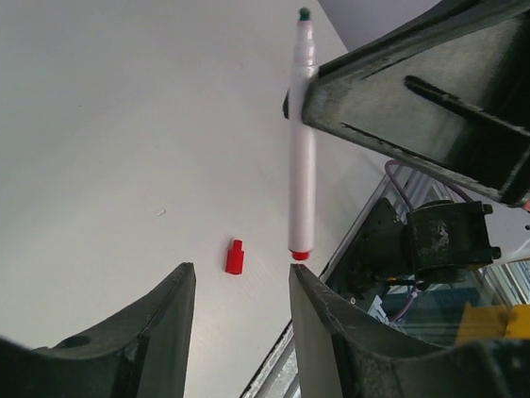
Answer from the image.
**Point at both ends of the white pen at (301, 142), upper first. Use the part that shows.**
(299, 8) and (302, 259)

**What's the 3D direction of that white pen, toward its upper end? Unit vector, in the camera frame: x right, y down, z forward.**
[-0.05, -0.94, -0.35]

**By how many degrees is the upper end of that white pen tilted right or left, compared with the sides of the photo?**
1° left.

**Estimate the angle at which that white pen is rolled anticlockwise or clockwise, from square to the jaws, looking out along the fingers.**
4° anticlockwise.

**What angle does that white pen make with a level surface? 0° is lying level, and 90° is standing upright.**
28°.

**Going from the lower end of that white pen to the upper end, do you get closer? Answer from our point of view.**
Yep.

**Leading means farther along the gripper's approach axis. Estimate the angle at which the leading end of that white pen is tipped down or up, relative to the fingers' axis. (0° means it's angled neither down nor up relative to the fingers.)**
65° up.

